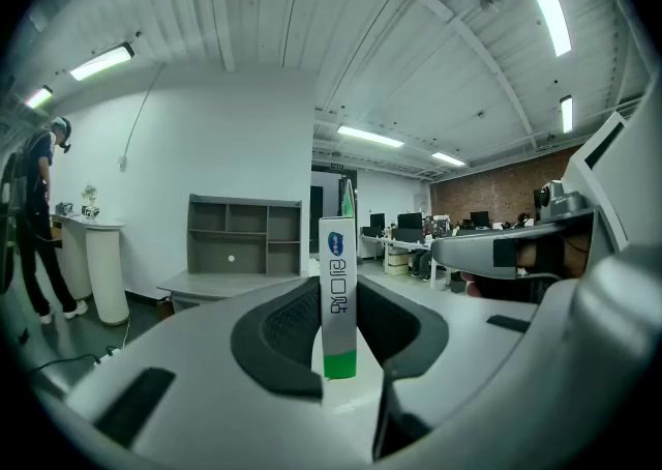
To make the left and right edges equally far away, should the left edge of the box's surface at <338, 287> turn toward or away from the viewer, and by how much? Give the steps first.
Normal (right, down, forward): (-0.05, -0.03, -1.00)
Result: 0 deg

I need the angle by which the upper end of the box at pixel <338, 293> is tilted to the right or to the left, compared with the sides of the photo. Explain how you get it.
Ends: upper <335, 218>; lower <340, 377>
Result: 2 deg left

